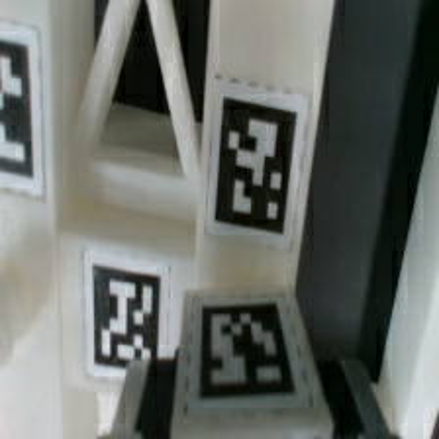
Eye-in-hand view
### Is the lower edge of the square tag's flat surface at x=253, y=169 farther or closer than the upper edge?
farther

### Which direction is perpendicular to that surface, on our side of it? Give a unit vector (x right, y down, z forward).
[-0.01, 0.36, -0.93]

